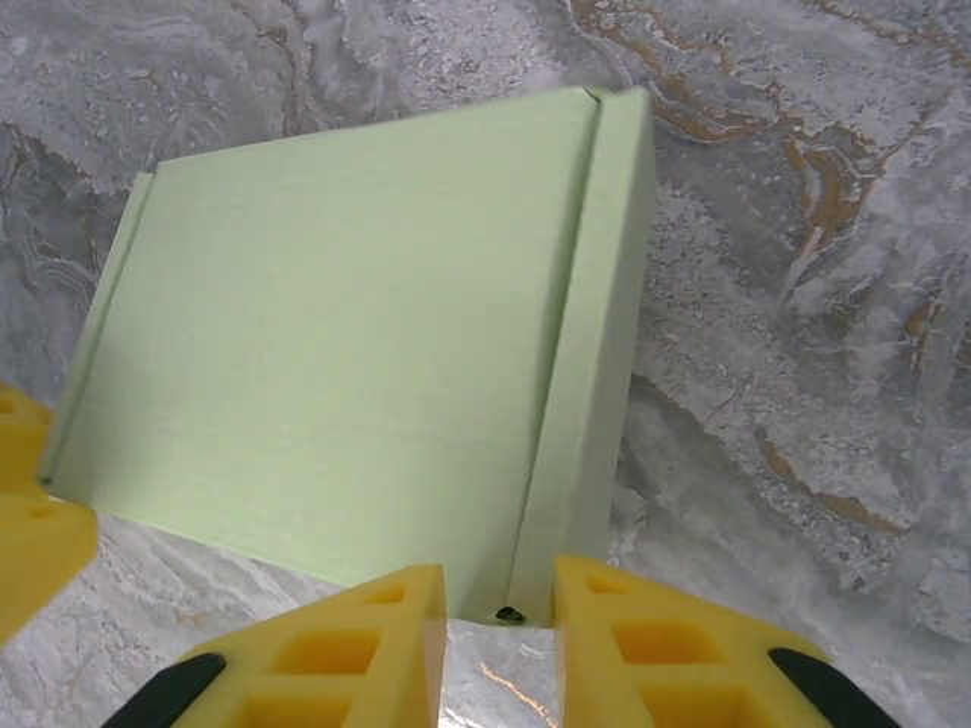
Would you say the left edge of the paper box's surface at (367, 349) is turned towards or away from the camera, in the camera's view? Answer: Away from the camera
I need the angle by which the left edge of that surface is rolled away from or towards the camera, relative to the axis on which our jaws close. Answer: 25 degrees away from the camera
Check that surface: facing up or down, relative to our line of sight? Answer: Up
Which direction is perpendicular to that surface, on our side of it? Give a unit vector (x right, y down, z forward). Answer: (-0.43, -0.27, -0.86)
